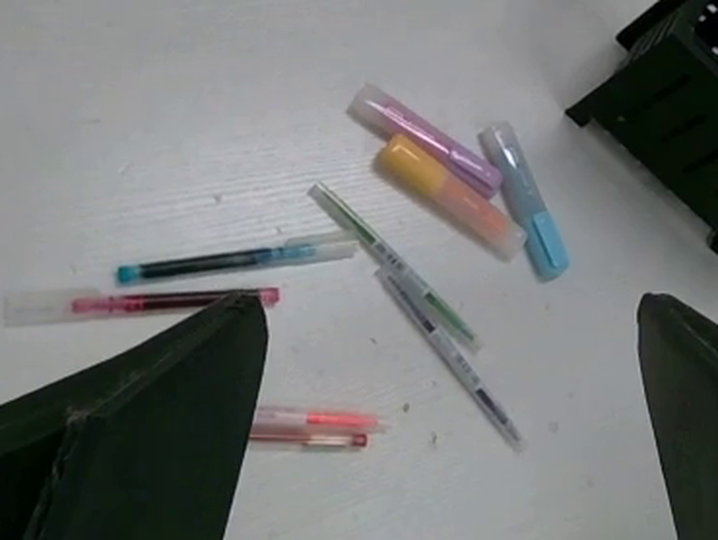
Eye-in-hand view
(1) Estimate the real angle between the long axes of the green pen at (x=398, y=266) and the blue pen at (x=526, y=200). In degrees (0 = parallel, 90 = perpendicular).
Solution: 30°
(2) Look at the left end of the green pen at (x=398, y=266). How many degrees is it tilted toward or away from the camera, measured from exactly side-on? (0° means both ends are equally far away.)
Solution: toward the camera by 6°
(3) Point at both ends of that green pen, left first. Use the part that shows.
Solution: (x=315, y=185) and (x=480, y=346)
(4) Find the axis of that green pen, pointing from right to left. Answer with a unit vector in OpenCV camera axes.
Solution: [-0.72, -0.70, -0.07]
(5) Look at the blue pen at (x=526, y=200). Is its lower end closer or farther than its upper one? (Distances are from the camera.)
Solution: closer
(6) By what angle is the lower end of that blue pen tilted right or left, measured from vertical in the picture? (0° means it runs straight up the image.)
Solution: right by 23°
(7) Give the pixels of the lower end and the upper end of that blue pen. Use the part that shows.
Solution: (x=558, y=277) and (x=494, y=124)
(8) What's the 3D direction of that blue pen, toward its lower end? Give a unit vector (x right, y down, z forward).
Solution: [0.33, 0.92, -0.20]
